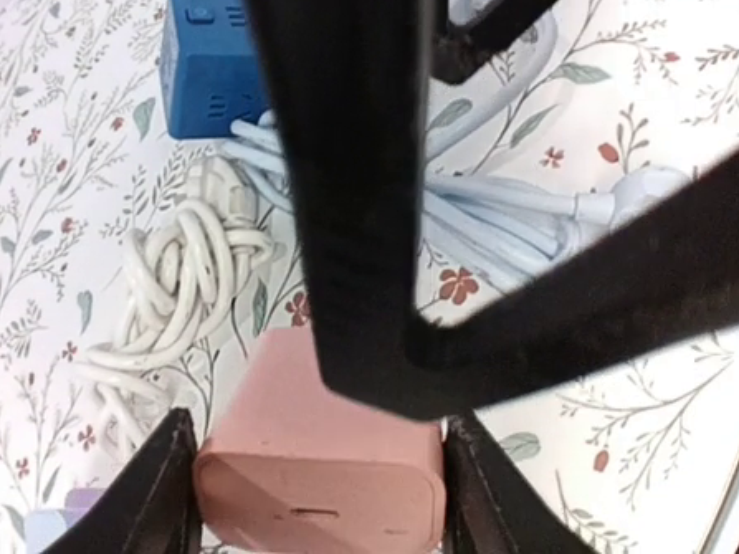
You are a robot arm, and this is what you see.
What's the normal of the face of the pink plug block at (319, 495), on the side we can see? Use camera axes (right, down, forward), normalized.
(-0.08, 0.33, -0.94)
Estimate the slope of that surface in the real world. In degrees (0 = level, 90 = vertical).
38 degrees
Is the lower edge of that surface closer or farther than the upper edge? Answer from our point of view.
farther
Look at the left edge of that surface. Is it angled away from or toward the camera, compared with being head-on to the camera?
away
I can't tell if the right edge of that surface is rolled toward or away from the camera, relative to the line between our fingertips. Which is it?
toward
